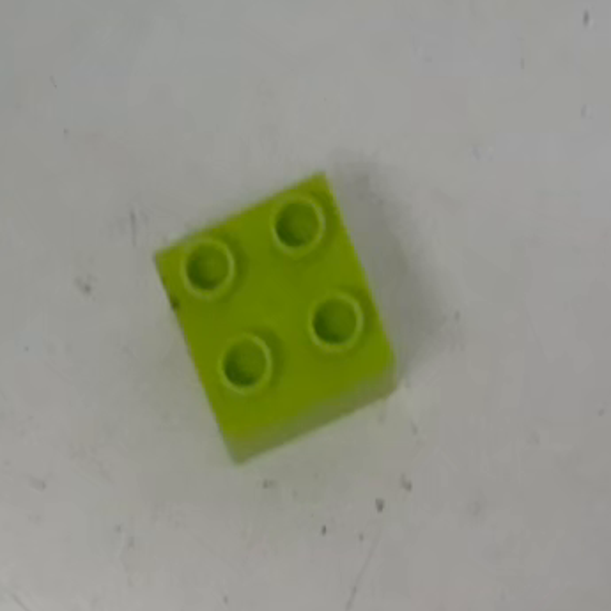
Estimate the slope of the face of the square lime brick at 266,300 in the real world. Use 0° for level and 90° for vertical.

1°

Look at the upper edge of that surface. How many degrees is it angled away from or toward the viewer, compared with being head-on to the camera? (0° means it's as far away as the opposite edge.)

21° away

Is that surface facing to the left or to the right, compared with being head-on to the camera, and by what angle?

6° left

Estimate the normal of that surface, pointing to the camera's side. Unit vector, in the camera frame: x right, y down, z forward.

[-0.07, -0.35, -0.93]

